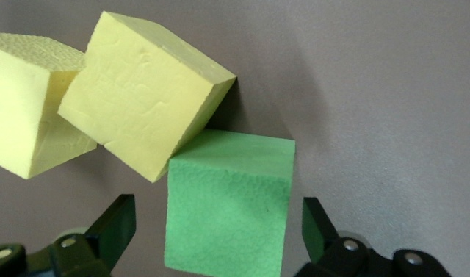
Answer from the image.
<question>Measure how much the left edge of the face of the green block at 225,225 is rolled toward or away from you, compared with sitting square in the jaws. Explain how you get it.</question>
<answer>Normal (right, down, forward): [-0.18, 0.27, -0.95]
Line between the fingertips: [1.00, -0.02, -0.01]
Result: away by 10 deg</answer>
